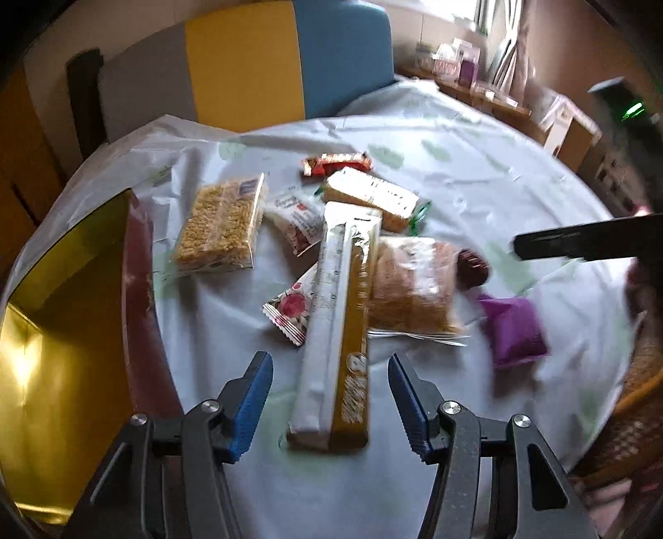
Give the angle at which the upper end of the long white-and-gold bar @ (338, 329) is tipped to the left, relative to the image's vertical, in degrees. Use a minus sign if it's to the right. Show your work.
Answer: Ends: upper (350, 203); lower (324, 453)
Result: -6
